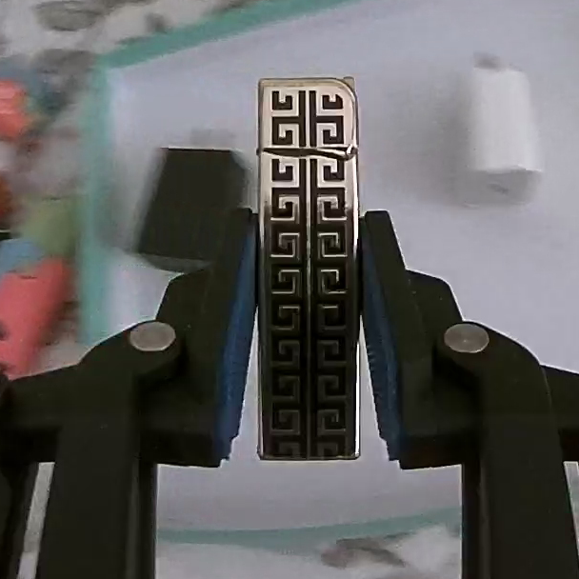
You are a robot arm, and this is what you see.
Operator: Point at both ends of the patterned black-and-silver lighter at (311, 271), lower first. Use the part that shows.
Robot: (310, 463) and (310, 77)
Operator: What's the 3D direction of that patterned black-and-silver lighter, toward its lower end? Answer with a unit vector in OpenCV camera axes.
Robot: x=0.00, y=1.00, z=0.07
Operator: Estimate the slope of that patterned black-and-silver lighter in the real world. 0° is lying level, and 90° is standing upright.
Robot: 13°
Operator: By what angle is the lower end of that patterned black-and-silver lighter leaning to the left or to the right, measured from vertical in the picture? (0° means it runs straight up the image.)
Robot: 0°
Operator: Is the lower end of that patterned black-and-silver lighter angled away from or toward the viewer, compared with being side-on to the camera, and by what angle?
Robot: 2° away from the viewer
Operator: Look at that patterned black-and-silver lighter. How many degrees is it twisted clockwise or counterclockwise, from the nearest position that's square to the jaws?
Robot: 0°
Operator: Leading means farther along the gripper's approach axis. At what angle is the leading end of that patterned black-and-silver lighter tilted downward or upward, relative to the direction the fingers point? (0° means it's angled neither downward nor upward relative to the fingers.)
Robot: 58° upward
